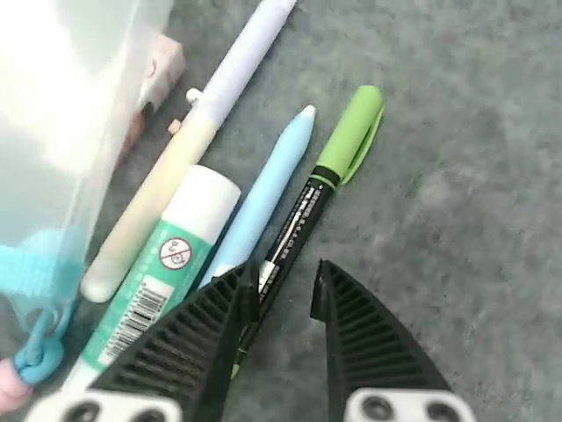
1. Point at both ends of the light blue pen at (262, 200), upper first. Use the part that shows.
(314, 107) and (209, 293)
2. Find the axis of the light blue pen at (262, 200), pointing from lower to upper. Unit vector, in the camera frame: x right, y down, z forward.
(0.46, -0.84, 0.28)
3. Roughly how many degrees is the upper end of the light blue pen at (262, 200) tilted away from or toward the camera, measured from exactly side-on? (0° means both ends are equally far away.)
17 deg away from the camera
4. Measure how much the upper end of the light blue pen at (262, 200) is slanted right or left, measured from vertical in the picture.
29 deg right
